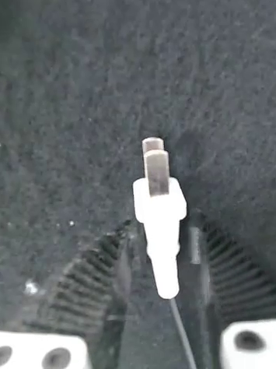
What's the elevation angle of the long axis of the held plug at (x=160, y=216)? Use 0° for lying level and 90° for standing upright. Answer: 8 degrees.
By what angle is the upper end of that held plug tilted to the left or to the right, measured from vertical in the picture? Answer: Left by 4 degrees.
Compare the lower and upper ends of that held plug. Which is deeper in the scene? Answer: Lower.
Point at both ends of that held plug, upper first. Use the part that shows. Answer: (x=155, y=137) and (x=166, y=299)
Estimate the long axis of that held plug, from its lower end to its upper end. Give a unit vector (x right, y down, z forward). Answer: [-0.09, -0.89, -0.45]
